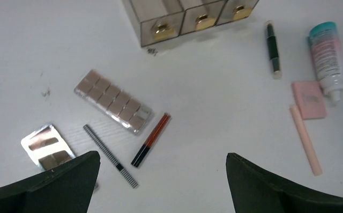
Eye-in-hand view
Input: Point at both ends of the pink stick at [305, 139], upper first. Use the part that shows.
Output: [292, 105] and [318, 175]
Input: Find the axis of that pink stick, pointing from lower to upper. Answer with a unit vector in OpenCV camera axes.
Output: x=-0.25, y=-0.93, z=0.28
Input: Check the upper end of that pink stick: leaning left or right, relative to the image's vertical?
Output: left
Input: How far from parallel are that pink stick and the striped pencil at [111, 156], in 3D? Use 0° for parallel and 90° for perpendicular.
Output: 28°
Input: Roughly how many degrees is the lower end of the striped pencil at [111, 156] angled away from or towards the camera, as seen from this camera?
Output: towards by 11°
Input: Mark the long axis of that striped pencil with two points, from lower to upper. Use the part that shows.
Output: [137, 187] and [84, 125]
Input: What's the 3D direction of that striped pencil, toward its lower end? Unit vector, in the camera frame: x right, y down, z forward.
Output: x=0.67, y=0.72, z=-0.17
